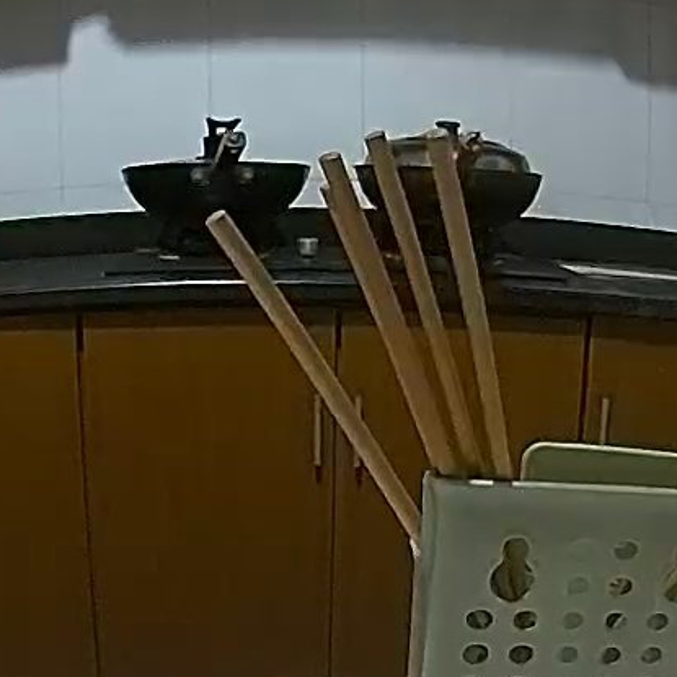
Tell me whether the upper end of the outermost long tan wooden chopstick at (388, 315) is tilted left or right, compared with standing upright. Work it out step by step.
Ends: upper (323, 154); lower (448, 478)
Axis, lower to upper (right, down, forward): [-0.35, -0.86, -0.37]
Up: [0.03, -0.99, -0.13]
Result: Left
